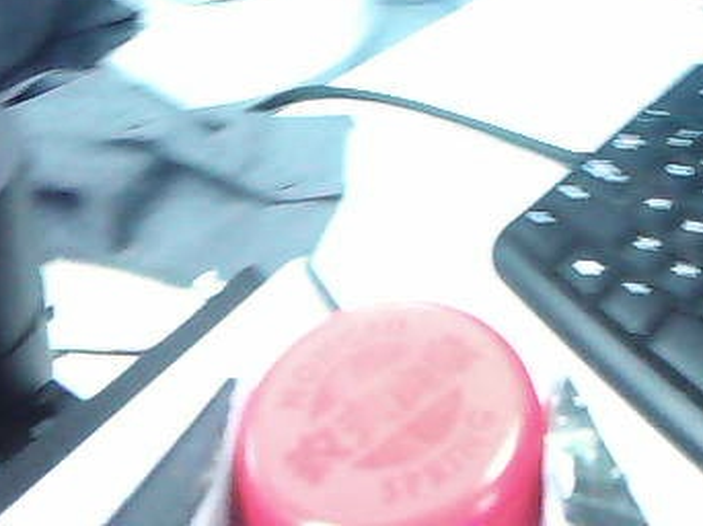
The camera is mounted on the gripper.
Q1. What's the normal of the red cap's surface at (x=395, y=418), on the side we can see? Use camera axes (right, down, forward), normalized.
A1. x=-0.09, y=-0.71, z=-0.69

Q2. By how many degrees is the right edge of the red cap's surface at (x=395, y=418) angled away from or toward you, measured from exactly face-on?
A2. Toward by 4 degrees.

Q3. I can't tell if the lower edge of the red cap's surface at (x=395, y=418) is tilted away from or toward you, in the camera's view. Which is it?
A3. Toward.

